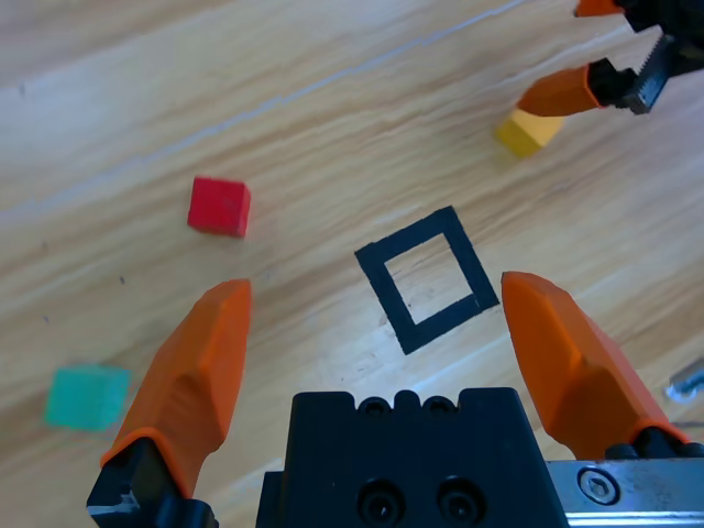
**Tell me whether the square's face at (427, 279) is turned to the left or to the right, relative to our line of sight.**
to the right

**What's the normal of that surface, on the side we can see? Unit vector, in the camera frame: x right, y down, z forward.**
[0.11, -0.09, -0.99]

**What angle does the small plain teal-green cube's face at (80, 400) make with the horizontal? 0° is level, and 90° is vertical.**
1 deg

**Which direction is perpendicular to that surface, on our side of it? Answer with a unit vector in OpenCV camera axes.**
[0.12, -0.11, -0.99]

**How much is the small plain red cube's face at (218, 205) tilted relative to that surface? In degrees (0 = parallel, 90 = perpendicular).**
4 deg

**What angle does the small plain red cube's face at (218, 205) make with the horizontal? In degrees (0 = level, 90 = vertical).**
3 deg

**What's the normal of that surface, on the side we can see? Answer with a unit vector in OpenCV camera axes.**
[0.07, -0.07, -1.00]

